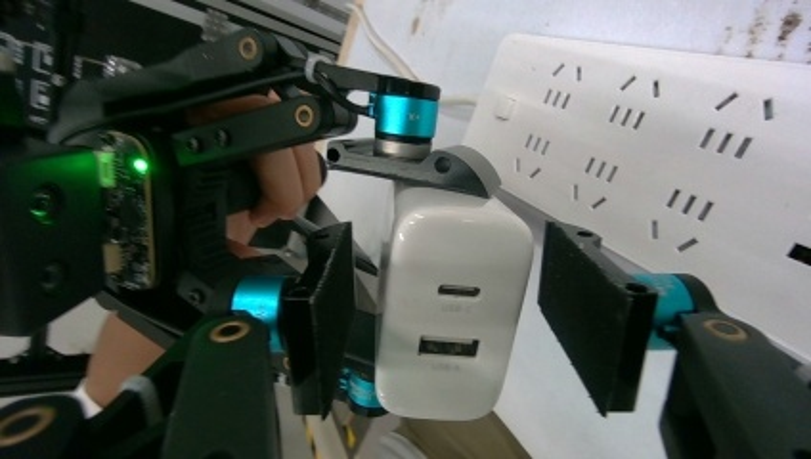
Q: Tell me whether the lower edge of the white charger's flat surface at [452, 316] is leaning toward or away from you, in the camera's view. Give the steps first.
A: Normal (right, down, forward): [-0.11, 0.25, -0.96]
Result: Away from me
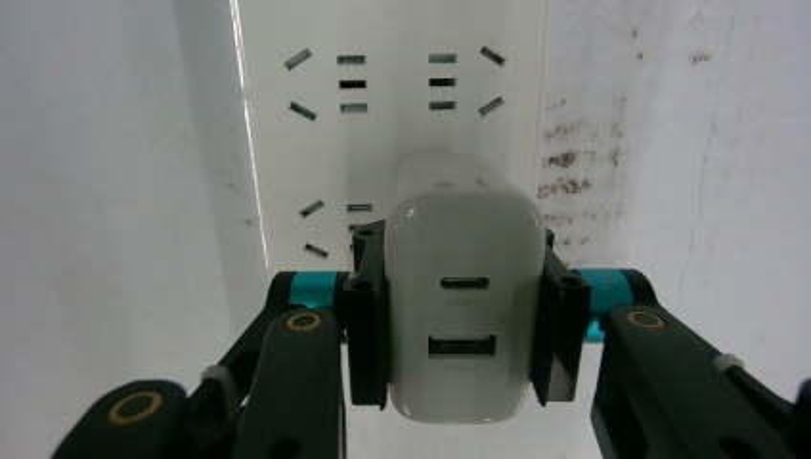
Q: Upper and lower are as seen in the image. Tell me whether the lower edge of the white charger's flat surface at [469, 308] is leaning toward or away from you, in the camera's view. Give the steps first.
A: Normal (right, down, forward): [0.03, 0.27, -0.96]
Result: Away from me
